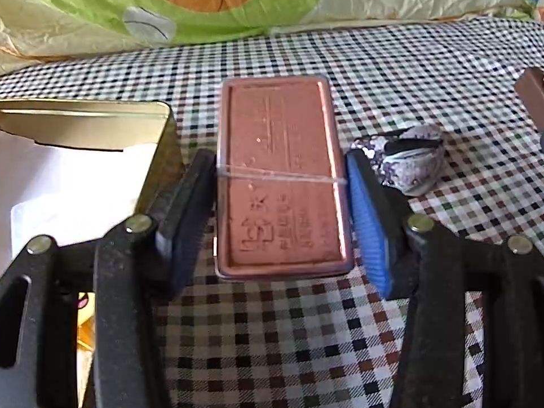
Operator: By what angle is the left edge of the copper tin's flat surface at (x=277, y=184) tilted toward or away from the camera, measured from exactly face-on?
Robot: toward the camera by 2°
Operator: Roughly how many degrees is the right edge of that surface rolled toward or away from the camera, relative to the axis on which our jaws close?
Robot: away from the camera by 2°
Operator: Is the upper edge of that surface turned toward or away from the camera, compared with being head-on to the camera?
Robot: away from the camera
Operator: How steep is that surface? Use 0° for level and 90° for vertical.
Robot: 25°
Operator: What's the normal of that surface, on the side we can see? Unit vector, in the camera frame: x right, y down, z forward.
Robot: (0.02, -0.25, -0.97)
